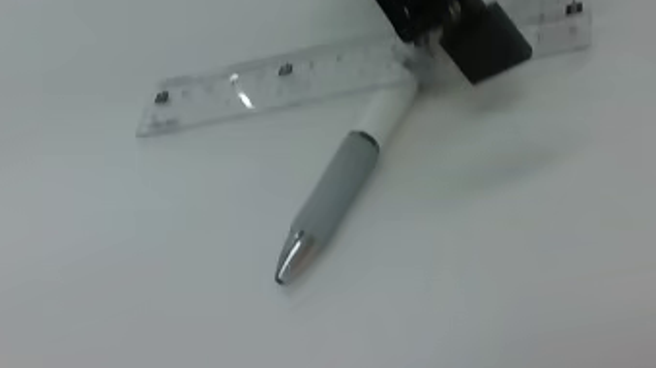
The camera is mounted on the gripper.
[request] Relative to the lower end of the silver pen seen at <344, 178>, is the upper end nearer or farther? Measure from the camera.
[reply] Farther
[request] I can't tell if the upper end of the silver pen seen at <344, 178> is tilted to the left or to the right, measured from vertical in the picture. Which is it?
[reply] Right
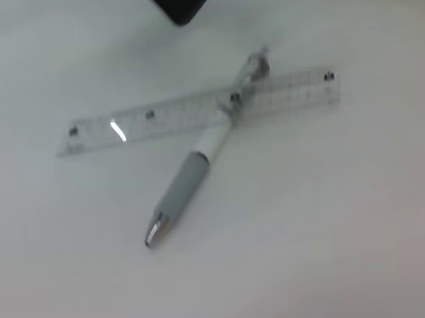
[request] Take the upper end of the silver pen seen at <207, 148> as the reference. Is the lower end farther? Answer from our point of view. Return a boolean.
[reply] False
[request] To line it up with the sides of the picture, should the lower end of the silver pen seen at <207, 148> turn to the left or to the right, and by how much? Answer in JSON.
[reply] {"turn": "right", "degrees": 31}
